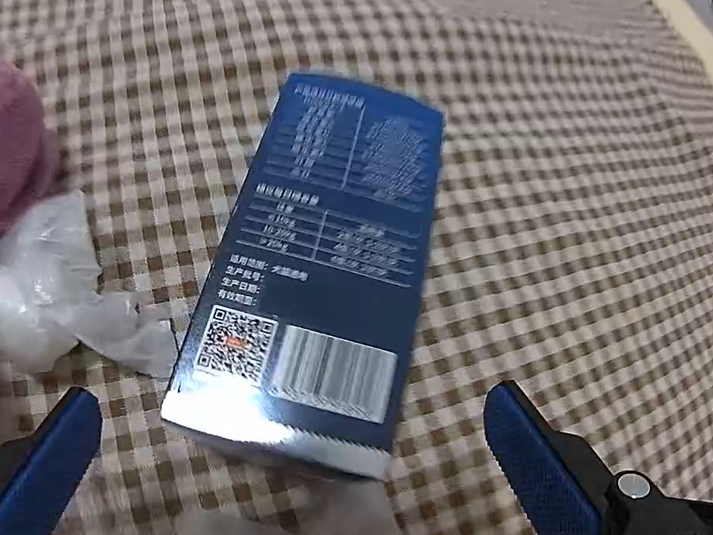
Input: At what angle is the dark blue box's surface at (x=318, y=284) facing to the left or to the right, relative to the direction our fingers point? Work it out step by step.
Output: Normal (right, down, forward): (0.22, -0.43, -0.88)
Fingers: (-0.13, -0.29, 0.95)
Result: To the right by 8°.
